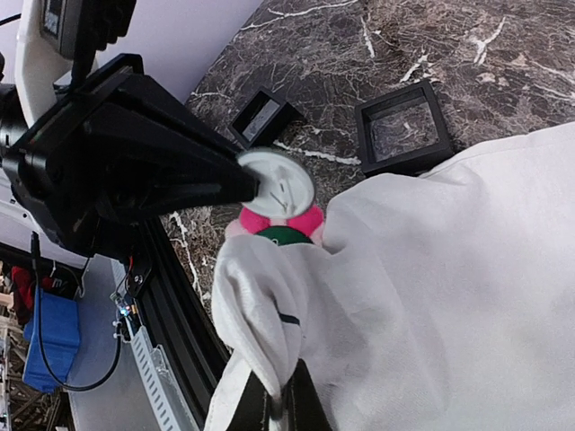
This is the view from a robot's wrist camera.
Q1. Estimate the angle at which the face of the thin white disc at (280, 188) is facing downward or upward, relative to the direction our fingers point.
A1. Down by 14 deg.

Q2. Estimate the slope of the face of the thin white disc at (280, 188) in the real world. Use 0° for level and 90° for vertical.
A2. 61 deg.

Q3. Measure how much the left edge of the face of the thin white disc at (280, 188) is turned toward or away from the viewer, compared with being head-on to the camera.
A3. Away by 18 deg.

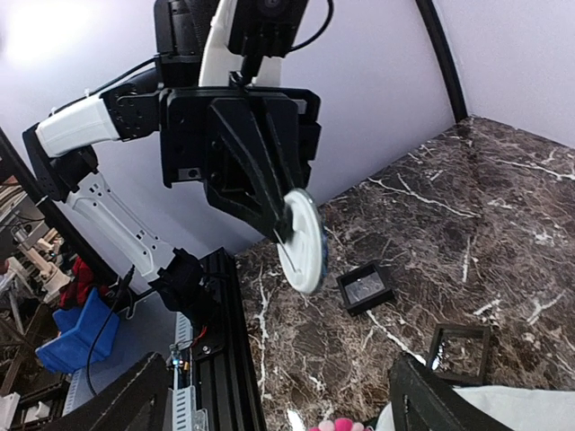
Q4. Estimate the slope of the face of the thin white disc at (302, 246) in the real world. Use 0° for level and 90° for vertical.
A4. 54 deg.

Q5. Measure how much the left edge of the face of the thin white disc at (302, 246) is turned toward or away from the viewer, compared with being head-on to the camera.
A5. Away by 61 deg.

